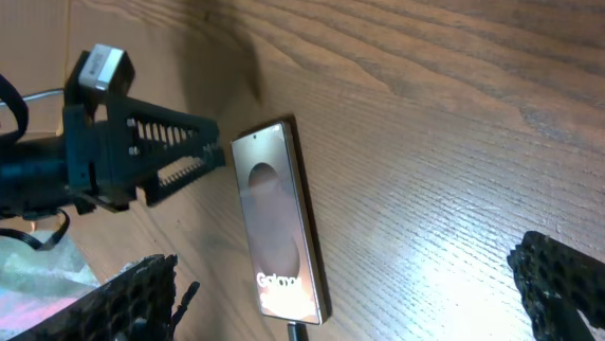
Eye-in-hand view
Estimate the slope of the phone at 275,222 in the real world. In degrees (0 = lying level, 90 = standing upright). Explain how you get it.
Ends: upper 259,124; lower 293,330
Axis, lower to upper (right, down, forward): (-0.17, -0.99, 0.02)
Up: (-0.68, 0.10, -0.73)
Result: 0 degrees

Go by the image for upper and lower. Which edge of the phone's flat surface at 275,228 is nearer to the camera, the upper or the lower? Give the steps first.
Normal (right, down, forward): (-0.69, 0.11, -0.71)
Result: Upper

